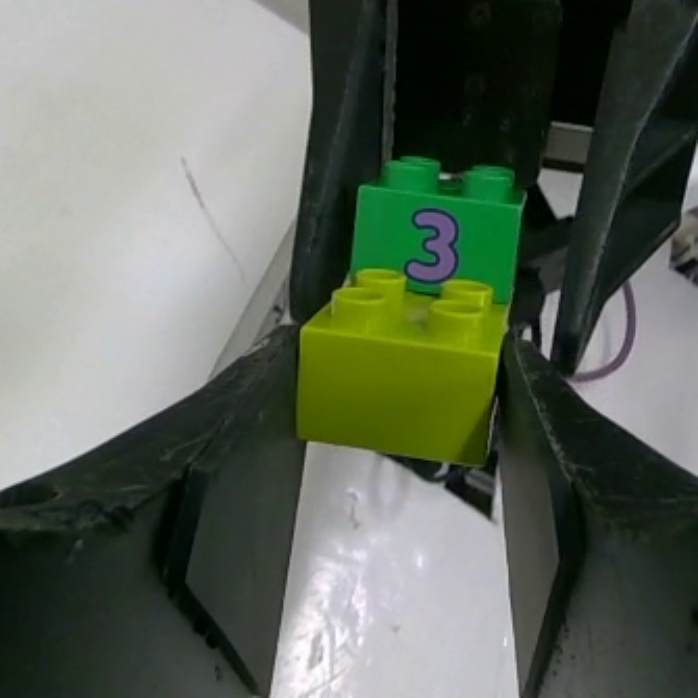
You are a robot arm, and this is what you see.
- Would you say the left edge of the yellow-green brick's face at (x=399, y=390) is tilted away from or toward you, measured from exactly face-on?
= away
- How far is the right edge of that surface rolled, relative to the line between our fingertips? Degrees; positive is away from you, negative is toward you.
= -6
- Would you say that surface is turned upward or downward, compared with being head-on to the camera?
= down
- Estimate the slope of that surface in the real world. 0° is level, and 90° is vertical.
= 67°
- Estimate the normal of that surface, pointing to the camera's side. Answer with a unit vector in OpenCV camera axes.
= x=-0.21, y=0.37, z=-0.90
